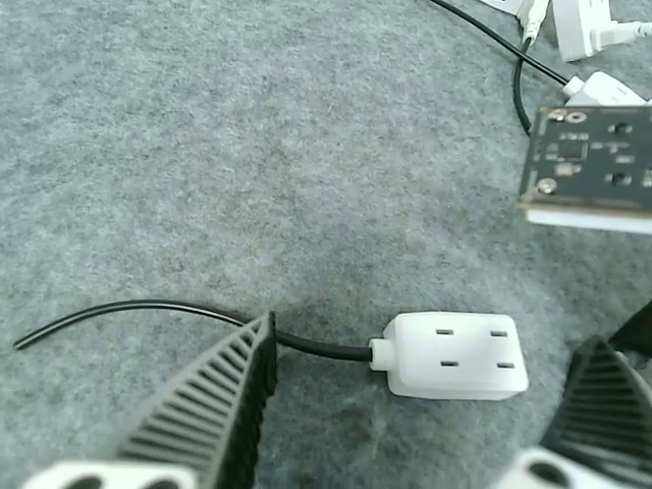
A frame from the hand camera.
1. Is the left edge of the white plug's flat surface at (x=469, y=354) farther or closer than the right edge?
closer
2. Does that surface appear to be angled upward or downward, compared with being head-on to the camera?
upward
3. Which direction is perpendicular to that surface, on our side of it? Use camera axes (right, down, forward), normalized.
(0.13, -0.50, -0.86)
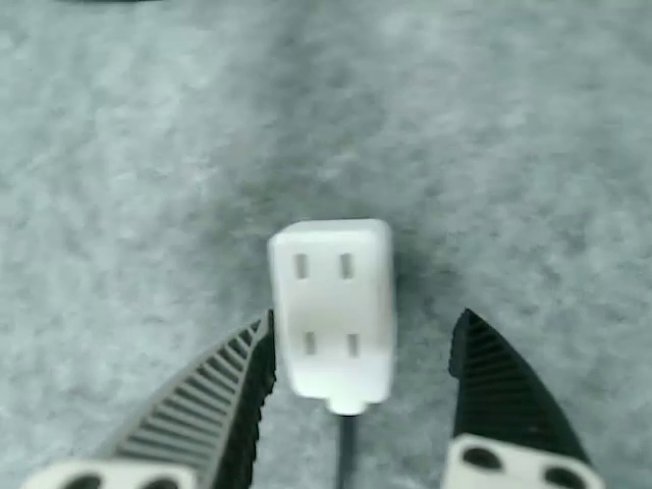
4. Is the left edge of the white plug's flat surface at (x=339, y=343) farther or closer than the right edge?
farther
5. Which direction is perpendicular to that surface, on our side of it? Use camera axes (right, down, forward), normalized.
(-0.20, 0.26, -0.94)
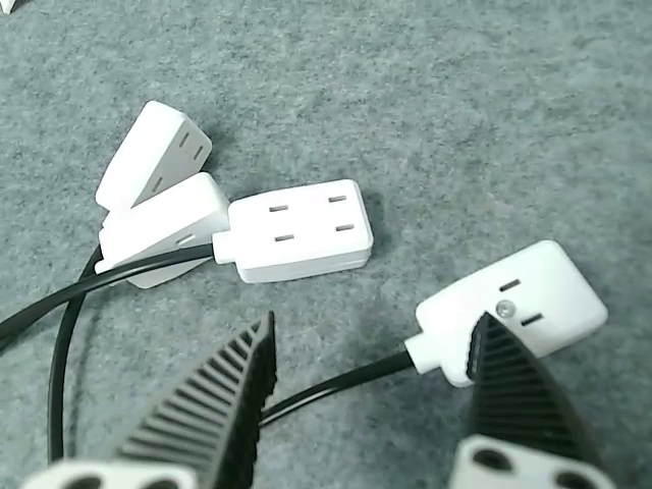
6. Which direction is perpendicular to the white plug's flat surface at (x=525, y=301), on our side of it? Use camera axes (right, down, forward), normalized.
(-0.26, -0.36, -0.90)
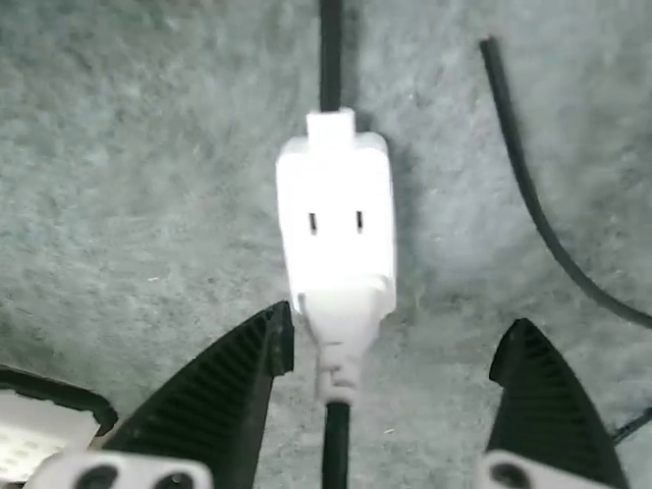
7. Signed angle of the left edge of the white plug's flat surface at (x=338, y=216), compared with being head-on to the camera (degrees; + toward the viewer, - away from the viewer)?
-2
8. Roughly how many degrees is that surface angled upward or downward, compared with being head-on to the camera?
downward by 17 deg
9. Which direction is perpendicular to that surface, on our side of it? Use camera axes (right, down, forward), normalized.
(-0.07, 0.34, -0.94)
